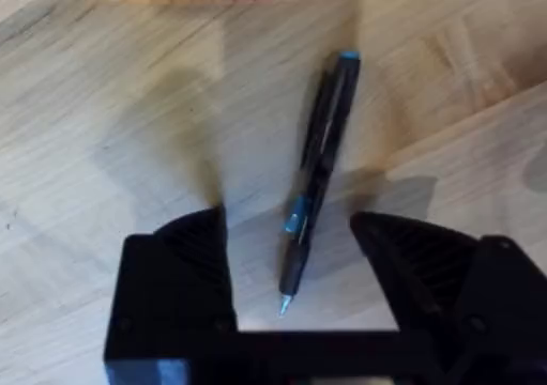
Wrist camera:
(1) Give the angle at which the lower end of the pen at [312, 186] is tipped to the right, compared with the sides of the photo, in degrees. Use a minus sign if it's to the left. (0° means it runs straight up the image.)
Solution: -13
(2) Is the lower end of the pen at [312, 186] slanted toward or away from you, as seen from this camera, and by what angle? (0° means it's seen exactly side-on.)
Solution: 25 degrees away from me.
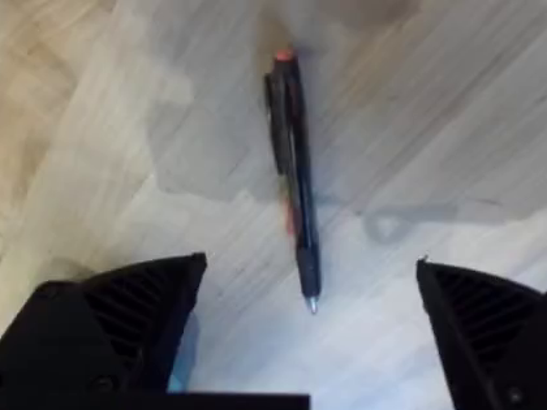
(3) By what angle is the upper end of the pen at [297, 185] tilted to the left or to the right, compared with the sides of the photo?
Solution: 8 degrees to the left.
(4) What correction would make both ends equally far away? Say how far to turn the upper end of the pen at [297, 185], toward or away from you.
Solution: Turn it 33 degrees away from me.
